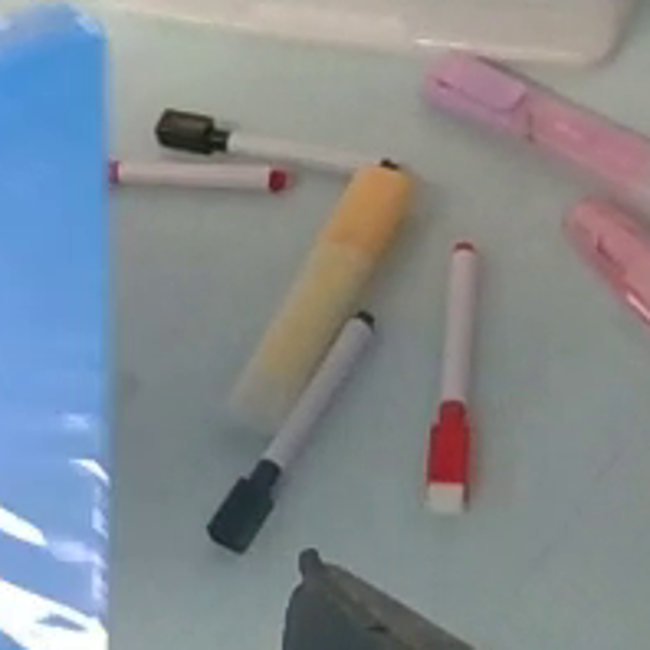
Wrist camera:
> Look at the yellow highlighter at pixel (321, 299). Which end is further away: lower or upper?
The upper end.
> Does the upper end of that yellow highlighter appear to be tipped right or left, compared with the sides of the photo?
Right.
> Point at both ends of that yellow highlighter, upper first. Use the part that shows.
(396, 166) and (247, 427)
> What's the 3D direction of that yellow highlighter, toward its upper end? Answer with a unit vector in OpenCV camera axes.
[0.45, -0.82, 0.36]
